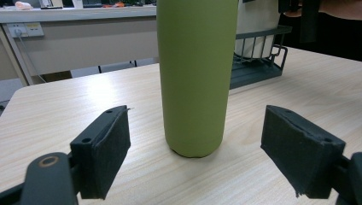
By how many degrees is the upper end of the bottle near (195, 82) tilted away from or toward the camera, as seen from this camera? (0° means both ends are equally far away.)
28° toward.
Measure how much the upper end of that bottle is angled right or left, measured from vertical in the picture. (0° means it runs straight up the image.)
1° right.
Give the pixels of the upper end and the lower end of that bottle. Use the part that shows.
(196, 0) and (193, 157)
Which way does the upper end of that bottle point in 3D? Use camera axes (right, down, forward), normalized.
[-0.02, -0.87, -0.50]
